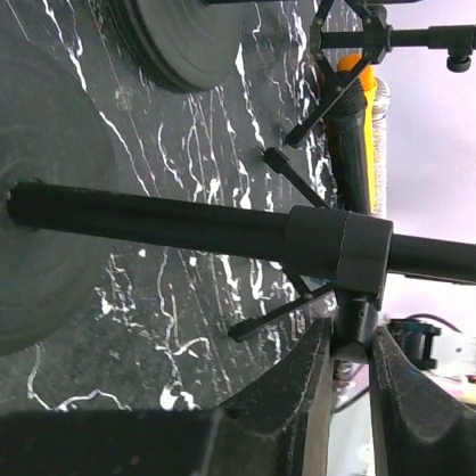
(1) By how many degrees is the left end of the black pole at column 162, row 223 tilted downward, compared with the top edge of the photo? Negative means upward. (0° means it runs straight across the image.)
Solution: -8
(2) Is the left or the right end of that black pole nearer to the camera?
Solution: Right
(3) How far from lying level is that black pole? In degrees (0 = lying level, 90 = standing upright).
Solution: 85°
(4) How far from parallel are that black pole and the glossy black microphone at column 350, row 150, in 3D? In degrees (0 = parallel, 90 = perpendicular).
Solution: 89°
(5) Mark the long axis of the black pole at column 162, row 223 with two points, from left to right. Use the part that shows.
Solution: column 7, row 201 and column 286, row 240
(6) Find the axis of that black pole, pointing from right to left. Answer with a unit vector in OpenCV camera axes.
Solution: (-0.90, -0.12, 0.41)
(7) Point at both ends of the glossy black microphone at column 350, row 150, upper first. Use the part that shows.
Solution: column 345, row 80 and column 354, row 215
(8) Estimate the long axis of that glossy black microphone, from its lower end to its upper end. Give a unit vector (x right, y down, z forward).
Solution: (-0.25, -0.59, -0.77)
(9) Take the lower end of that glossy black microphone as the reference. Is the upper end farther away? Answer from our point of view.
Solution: No
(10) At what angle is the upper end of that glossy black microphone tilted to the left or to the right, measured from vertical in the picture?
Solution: 4° left
